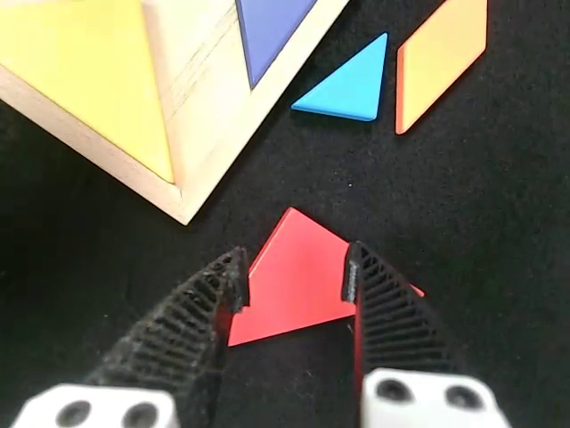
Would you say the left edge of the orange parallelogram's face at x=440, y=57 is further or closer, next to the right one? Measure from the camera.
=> closer
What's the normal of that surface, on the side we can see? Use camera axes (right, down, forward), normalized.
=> [0.13, 0.13, -0.98]
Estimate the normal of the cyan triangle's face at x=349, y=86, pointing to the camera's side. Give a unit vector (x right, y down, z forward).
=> [0.11, 0.08, -0.99]
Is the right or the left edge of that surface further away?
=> the right edge
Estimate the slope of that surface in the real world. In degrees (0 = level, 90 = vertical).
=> 1 deg
